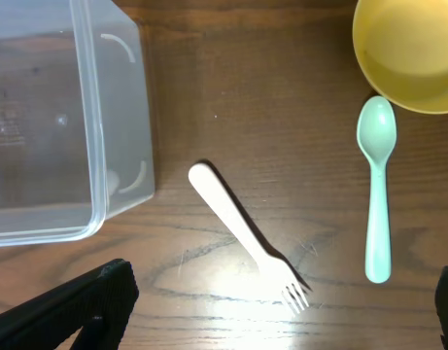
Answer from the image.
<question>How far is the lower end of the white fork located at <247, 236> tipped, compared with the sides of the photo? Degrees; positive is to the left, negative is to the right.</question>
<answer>-38</answer>
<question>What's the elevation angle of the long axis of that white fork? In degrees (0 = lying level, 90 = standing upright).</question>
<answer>1 degree</answer>
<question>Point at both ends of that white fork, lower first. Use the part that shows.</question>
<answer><304, 310> and <193, 166></answer>
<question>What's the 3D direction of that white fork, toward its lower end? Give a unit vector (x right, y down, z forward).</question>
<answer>[0.60, 0.80, -0.07]</answer>
